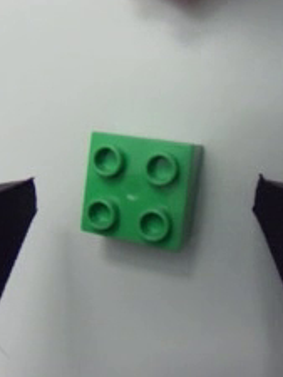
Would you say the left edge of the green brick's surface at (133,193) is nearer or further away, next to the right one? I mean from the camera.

Further away.

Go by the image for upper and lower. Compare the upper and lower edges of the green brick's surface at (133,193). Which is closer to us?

Upper.

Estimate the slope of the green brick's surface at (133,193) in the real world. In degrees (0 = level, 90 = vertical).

3 degrees.

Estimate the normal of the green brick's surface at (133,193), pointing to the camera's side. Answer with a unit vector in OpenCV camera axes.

[-0.27, 0.14, -0.95]

